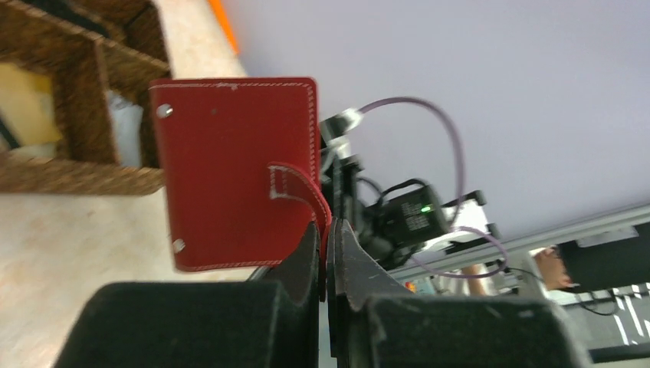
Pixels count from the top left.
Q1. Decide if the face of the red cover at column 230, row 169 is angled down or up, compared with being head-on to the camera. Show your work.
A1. Normal (right, down, forward): (0.07, 0.25, -0.97)
Result: Down.

